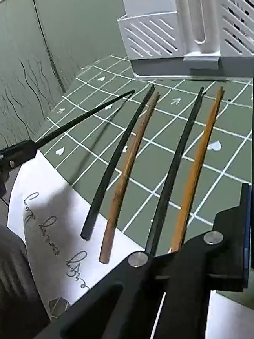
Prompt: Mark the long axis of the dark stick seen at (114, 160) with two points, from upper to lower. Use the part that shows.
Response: (154, 84) and (84, 239)

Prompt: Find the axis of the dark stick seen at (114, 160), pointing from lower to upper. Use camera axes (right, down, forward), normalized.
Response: [0.35, -0.80, 0.50]

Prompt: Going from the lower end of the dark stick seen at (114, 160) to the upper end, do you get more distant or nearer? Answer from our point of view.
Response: More distant

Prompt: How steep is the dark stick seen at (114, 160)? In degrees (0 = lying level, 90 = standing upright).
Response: 1°

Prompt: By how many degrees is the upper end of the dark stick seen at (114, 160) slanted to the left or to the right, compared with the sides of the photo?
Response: 24° right

